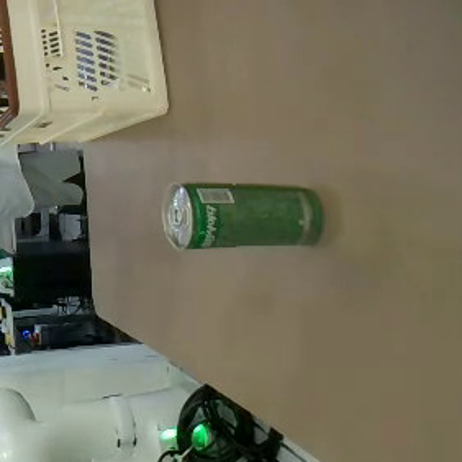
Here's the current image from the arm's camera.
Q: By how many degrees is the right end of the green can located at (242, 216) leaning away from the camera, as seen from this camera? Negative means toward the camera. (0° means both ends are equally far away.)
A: 32
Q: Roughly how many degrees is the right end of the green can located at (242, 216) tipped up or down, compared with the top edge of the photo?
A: 2° down.
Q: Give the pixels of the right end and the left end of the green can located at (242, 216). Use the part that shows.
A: (322, 219) and (163, 215)
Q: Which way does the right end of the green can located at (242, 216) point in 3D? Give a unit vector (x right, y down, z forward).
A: (0.87, -0.01, 0.50)
